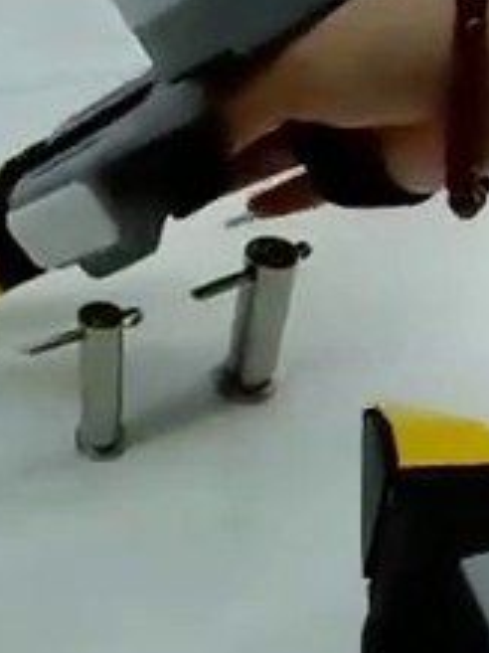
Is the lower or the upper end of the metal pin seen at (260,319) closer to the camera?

upper

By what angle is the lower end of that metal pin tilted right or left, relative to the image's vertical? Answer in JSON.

{"direction": "left", "degrees": 12}

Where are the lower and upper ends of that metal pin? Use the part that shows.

(241,400) and (276,237)

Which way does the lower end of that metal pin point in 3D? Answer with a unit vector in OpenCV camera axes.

[-0.14, 0.75, 0.64]

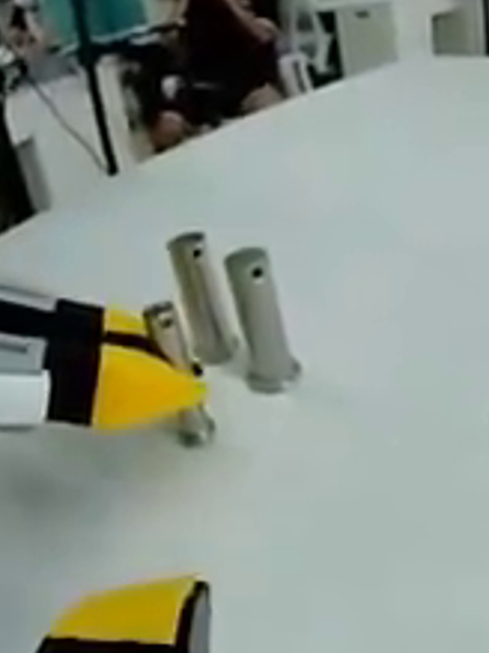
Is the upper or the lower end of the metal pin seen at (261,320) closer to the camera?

upper

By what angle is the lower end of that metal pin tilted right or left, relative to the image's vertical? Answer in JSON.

{"direction": "right", "degrees": 14}

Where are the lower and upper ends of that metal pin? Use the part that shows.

(279,391) and (244,249)

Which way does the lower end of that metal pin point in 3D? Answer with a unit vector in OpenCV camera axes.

[0.22, 0.85, 0.47]

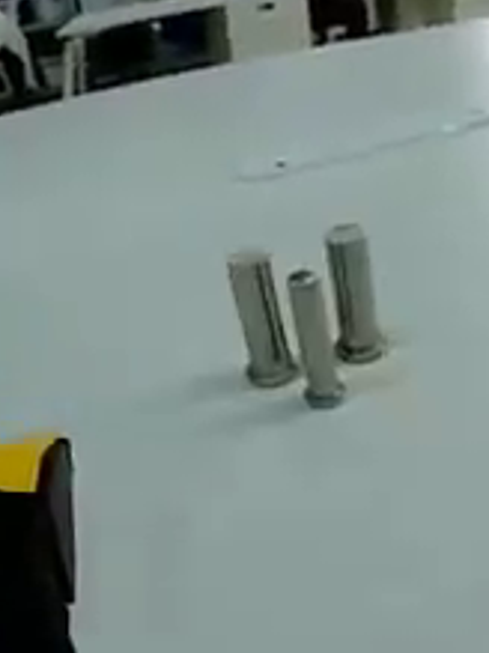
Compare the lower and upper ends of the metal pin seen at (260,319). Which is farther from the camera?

lower

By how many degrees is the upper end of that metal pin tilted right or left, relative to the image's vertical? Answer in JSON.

{"direction": "left", "degrees": 12}

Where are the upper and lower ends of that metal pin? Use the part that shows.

(246,251) and (275,386)

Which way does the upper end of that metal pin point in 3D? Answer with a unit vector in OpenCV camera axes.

[-0.18, -0.82, -0.54]

